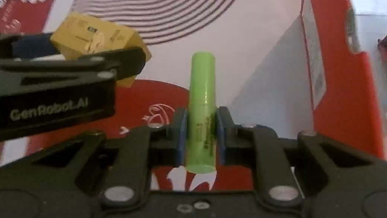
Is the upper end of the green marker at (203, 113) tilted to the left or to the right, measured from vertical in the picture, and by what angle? To the right by 1 deg
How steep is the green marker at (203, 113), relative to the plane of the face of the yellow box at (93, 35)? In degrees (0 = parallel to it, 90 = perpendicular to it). 11 deg
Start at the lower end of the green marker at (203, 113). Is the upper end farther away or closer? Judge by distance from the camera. Farther away
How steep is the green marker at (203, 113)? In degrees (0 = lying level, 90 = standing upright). 9 deg
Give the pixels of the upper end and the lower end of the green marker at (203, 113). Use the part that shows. (204, 52) and (201, 173)
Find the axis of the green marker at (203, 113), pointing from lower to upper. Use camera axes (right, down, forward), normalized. x=0.04, y=-0.86, z=0.51
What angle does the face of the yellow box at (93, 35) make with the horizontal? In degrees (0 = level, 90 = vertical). 3 deg
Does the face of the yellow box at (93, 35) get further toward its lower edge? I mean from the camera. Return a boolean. False
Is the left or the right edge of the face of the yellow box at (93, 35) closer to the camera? The right edge
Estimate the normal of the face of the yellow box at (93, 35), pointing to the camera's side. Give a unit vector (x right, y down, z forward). x=-0.10, y=-0.34, z=-0.93
